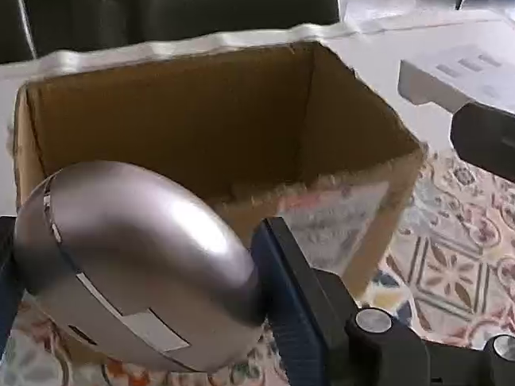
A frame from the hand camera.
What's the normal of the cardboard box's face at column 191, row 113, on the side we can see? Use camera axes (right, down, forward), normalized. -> x=0.35, y=0.68, z=-0.65
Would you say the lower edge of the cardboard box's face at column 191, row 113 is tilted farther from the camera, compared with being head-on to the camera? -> yep
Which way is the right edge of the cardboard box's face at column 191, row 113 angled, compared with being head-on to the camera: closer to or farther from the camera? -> farther from the camera
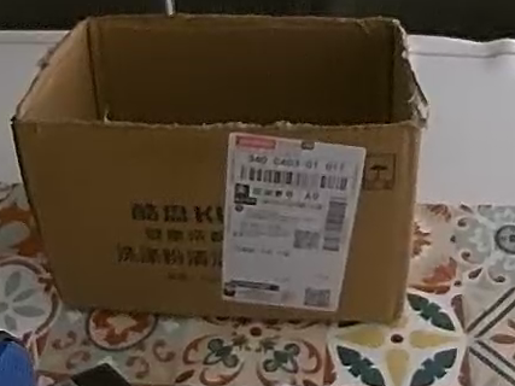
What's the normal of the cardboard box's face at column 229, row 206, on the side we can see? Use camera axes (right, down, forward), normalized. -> x=-0.11, y=0.60, z=-0.79
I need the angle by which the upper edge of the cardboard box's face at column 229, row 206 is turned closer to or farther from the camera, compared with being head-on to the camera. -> 39° closer to the camera
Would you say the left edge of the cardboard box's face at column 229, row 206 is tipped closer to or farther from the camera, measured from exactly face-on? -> farther from the camera
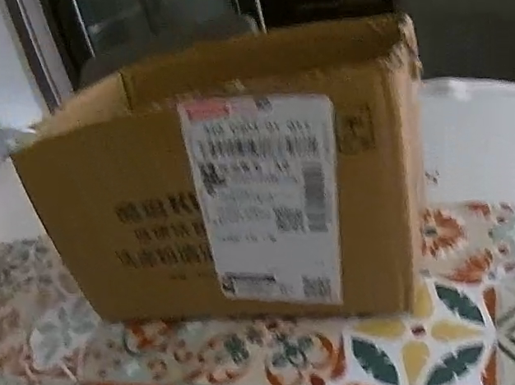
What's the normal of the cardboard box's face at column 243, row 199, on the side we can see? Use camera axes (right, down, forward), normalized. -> x=-0.29, y=0.52, z=-0.81
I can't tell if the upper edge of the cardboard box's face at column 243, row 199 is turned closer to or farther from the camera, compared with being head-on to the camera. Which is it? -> closer to the camera
